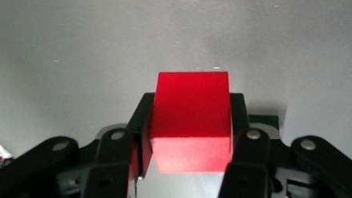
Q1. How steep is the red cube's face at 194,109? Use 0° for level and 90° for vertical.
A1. 88°

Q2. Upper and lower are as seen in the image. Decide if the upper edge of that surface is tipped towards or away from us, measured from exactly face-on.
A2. away from us

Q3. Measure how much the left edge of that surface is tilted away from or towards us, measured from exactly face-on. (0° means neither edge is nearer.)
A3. 4° away from us

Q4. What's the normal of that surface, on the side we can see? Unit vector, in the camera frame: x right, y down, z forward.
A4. [-0.10, -0.56, -0.82]

